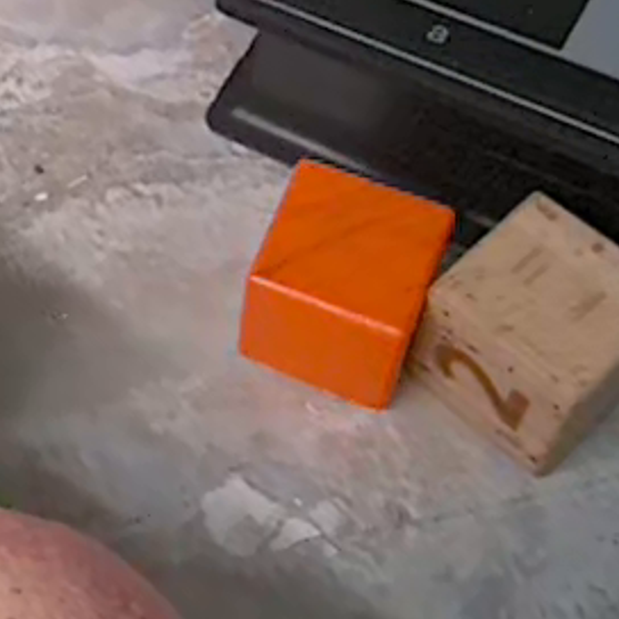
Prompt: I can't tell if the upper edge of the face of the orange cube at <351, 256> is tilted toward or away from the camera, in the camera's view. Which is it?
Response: away from the camera

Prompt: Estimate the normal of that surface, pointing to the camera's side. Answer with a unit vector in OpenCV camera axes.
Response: [0.04, -0.45, -0.89]

